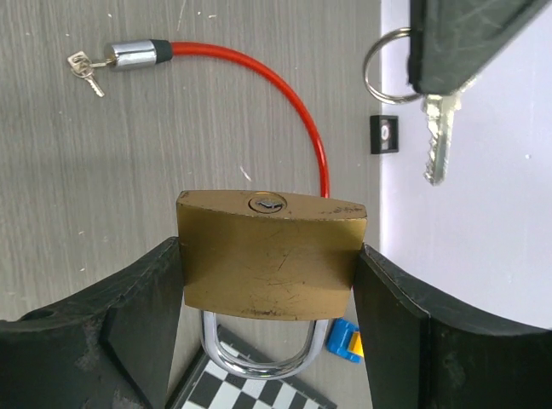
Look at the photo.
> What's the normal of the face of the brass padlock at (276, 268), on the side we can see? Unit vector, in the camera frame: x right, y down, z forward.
[0.05, 0.46, -0.89]
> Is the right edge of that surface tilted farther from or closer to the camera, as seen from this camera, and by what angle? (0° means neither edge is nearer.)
3 degrees farther
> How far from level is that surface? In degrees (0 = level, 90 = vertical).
46 degrees
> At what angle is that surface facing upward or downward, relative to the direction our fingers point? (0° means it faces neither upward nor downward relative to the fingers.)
23 degrees up
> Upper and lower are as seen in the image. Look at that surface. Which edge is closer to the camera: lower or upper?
upper
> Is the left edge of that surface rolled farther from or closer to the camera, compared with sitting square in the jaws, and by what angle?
3 degrees closer
